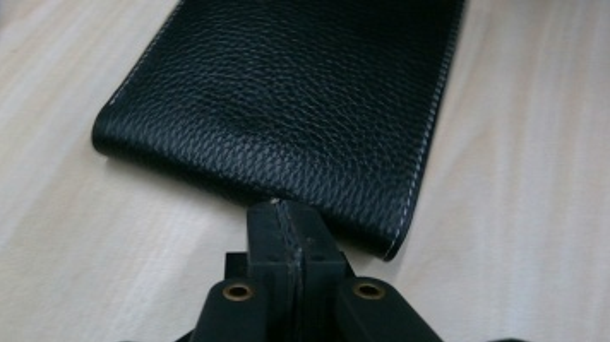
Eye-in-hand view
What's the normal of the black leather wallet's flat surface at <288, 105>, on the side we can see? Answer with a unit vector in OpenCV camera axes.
x=0.12, y=-0.45, z=-0.89
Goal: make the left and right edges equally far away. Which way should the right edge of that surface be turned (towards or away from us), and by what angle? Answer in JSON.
{"turn": "towards", "degrees": 6}
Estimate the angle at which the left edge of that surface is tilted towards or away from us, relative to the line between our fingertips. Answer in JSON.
{"direction": "away", "degrees": 1}
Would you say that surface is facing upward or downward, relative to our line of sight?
Up.
